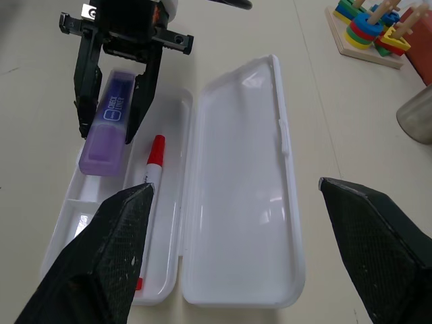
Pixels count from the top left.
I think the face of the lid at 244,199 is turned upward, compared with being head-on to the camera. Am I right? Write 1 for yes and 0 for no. 1
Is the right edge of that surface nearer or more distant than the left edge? Nearer.
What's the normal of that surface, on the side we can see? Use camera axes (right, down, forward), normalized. x=-0.70, y=-0.35, z=-0.62
